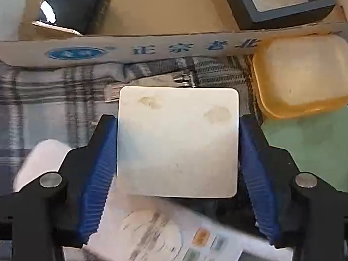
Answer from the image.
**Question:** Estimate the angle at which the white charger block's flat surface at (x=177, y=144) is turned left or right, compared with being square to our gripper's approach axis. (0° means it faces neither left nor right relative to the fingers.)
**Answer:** 6° left.

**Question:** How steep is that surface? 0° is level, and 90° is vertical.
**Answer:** 15°.

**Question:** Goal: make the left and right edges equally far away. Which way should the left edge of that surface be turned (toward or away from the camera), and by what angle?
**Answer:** Turn it 4° toward the camera.

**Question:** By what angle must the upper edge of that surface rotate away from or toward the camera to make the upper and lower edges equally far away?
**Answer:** Turn it 3° away from the camera.

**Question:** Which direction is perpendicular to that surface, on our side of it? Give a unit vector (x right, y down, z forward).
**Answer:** x=-0.09, y=0.01, z=-1.00

